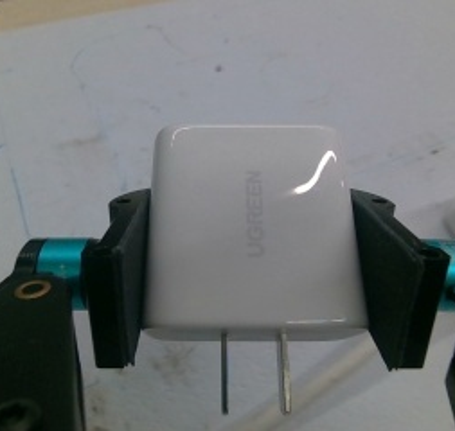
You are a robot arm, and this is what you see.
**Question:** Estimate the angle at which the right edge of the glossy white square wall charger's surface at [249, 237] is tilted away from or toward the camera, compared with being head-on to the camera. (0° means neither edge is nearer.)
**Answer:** Away from the camera by 5 degrees.

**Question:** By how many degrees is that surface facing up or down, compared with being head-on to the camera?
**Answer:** Up by 20 degrees.

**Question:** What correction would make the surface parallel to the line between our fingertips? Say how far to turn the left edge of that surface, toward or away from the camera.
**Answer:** 0 degrees.

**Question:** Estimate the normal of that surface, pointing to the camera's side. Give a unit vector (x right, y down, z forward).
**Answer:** (0.03, -0.39, -0.92)

